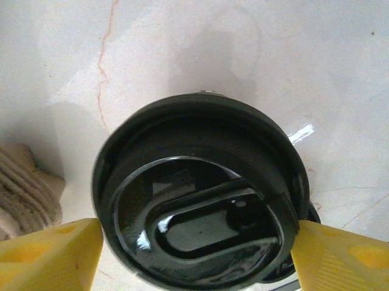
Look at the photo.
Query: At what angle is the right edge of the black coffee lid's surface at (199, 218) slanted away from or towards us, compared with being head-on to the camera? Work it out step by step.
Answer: Normal (right, down, forward): (-0.10, 0.38, -0.92)
Result: 6 degrees towards us.
